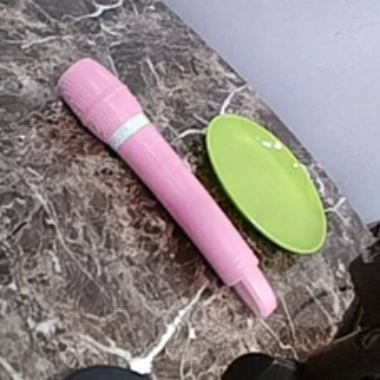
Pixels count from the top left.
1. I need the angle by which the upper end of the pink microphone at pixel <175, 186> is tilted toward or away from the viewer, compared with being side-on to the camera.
1° away from the viewer
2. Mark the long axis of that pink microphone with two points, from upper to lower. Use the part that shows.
<68, 69> and <272, 312>
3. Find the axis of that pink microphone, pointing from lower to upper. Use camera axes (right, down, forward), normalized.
(-0.64, -0.76, -0.01)
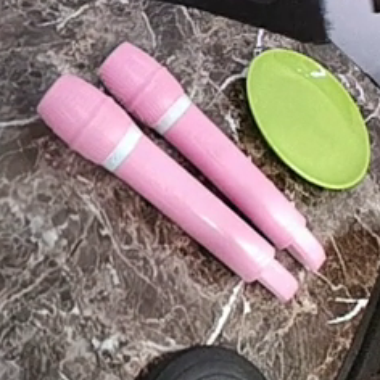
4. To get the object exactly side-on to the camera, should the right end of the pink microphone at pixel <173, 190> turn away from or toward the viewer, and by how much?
turn it 15° toward the viewer
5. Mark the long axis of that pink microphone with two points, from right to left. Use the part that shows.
<293, 295> and <49, 89>
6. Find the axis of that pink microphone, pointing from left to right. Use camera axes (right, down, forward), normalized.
(0.74, 0.62, 0.26)
